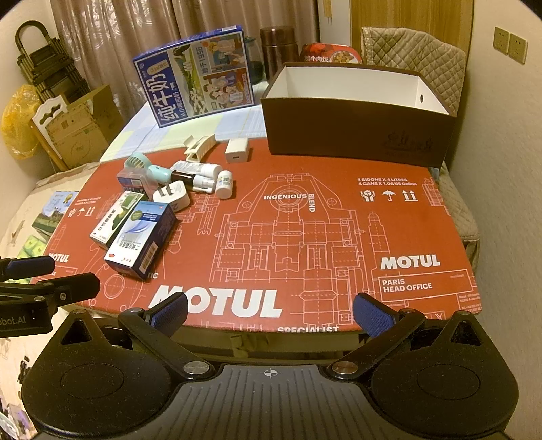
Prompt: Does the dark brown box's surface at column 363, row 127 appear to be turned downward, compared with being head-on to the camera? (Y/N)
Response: Y

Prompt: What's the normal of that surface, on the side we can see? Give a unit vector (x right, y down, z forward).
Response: (-0.20, 0.78, -0.59)

